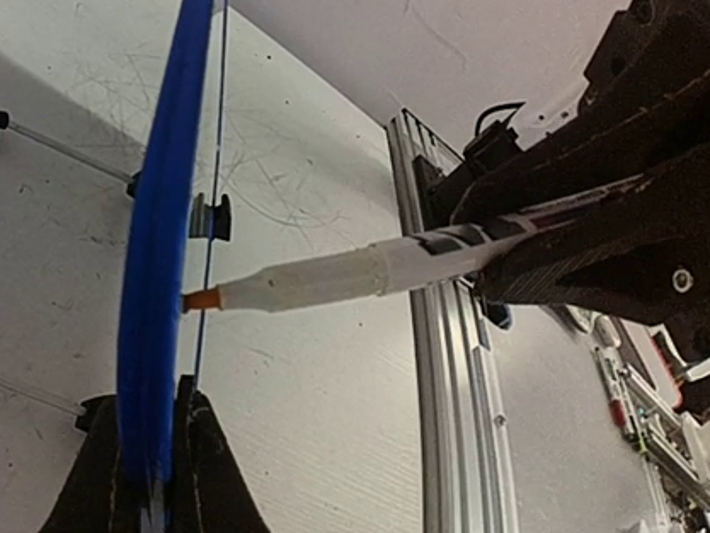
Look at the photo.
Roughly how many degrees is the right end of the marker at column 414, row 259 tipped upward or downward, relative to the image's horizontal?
16° upward.
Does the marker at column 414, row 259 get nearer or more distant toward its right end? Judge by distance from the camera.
More distant.
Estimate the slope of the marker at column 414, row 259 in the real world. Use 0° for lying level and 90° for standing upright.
40°.
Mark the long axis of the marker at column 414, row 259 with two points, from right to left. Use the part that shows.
column 639, row 184 and column 184, row 312
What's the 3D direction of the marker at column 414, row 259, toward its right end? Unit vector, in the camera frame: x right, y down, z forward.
x=0.94, y=-0.22, z=0.27
